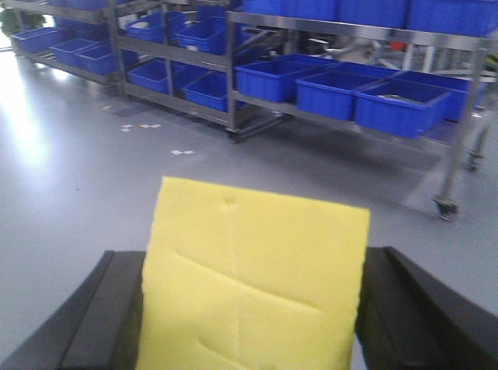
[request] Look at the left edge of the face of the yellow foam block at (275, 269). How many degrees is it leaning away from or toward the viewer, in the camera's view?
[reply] 0 degrees
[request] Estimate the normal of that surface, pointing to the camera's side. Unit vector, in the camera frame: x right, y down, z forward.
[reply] x=-0.06, y=-0.18, z=-0.98
